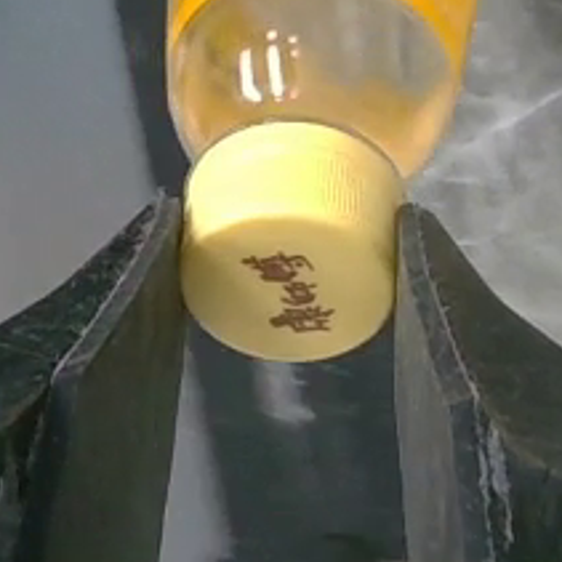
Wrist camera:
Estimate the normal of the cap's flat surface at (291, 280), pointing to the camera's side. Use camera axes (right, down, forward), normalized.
x=-0.03, y=0.64, z=-0.77

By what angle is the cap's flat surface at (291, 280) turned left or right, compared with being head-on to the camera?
left by 2 degrees

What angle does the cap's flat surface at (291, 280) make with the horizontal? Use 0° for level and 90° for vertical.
44 degrees

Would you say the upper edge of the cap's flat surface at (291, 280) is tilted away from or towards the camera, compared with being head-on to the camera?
towards

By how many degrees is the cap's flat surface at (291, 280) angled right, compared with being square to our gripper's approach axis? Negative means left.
1

